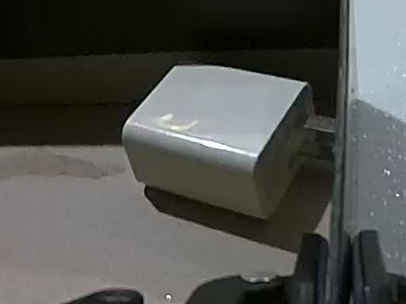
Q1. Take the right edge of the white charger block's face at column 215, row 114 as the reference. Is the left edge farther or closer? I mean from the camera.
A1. farther

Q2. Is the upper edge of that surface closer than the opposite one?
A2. nope

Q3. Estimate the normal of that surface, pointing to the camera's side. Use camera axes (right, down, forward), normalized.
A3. [-0.20, -0.69, -0.69]

